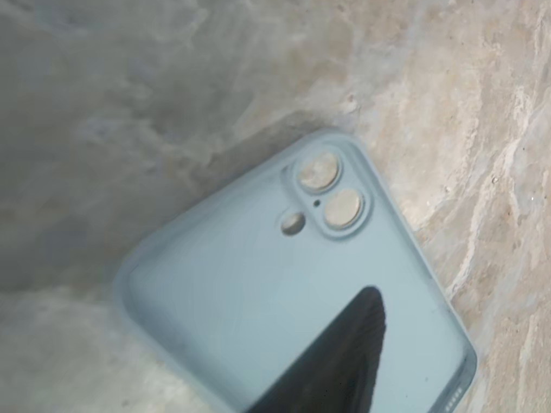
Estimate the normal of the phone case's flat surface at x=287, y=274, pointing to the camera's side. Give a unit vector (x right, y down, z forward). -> (0.26, 0.26, -0.93)
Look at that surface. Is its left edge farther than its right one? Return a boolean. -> false
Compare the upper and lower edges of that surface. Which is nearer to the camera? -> upper
